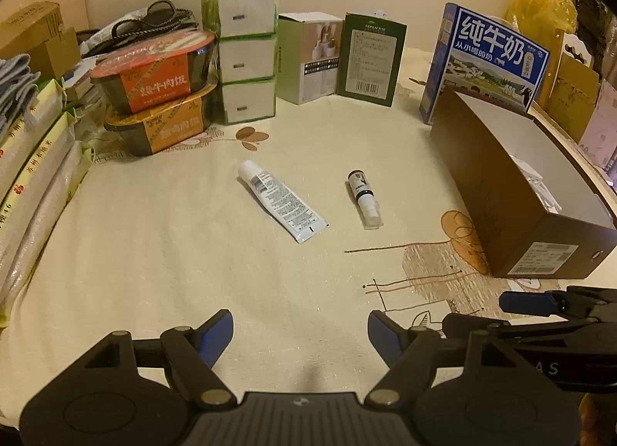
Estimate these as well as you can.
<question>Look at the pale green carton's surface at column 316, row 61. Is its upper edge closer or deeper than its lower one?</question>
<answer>Closer.</answer>
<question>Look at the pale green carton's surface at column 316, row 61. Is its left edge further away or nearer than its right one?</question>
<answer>Nearer.</answer>
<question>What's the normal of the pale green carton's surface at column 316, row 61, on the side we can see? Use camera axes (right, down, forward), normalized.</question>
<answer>x=0.71, y=0.55, z=-0.44</answer>
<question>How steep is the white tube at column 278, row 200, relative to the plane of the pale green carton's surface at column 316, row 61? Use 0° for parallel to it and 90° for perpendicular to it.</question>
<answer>80 degrees.</answer>
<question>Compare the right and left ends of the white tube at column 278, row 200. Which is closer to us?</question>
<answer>Right.</answer>
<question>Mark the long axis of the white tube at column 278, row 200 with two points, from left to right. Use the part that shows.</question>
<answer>column 241, row 164 and column 316, row 237</answer>
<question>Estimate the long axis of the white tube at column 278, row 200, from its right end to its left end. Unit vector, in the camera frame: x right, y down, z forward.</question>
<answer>x=-0.68, y=-0.66, z=0.31</answer>
